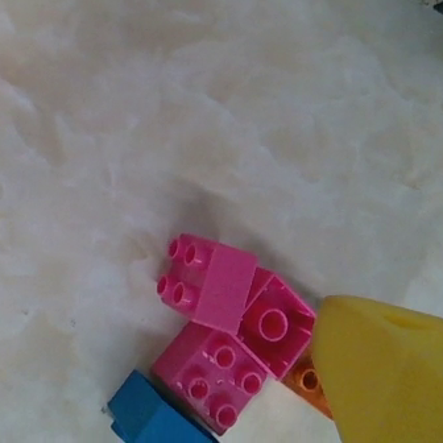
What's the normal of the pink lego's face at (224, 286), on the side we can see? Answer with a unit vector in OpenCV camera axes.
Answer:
[0.46, 0.07, -0.89]
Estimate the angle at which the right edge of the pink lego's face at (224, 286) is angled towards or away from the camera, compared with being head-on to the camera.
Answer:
28° away
